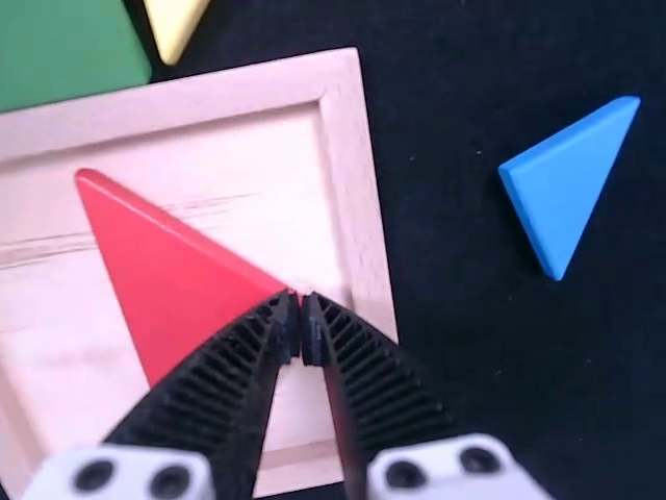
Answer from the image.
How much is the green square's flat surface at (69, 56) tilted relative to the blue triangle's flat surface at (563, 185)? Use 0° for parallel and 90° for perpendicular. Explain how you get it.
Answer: Normal (right, down, forward): [0.12, 0.42, -0.90]
Other normal: [0.13, 0.35, -0.93]
Result: 4 degrees
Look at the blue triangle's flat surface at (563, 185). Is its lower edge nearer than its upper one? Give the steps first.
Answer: Normal (right, down, forward): [0.13, 0.35, -0.93]
Result: No
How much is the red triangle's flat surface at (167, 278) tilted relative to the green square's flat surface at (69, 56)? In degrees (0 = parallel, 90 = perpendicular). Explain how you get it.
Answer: Normal (right, down, forward): [0.08, 0.40, -0.91]
Other normal: [0.12, 0.42, -0.90]
Result: 3 degrees
